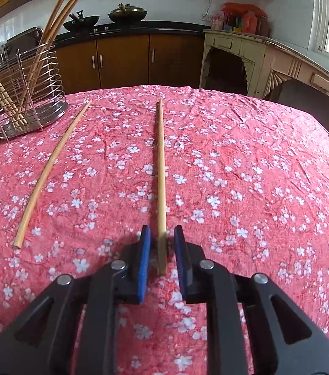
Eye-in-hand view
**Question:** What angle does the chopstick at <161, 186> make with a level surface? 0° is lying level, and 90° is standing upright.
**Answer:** 0 deg.

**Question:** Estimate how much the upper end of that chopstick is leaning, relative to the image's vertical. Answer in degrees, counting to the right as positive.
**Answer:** -1

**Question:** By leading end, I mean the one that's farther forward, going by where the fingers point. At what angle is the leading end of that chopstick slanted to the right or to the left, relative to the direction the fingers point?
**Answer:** 1 deg left.

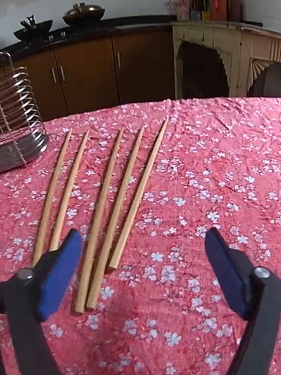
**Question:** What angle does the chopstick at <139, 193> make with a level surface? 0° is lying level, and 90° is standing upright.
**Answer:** 0 deg.

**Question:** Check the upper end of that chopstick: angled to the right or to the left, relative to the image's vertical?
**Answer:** Right.

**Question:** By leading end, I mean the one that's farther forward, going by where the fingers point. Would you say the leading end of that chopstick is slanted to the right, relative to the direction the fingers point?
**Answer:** Yes.

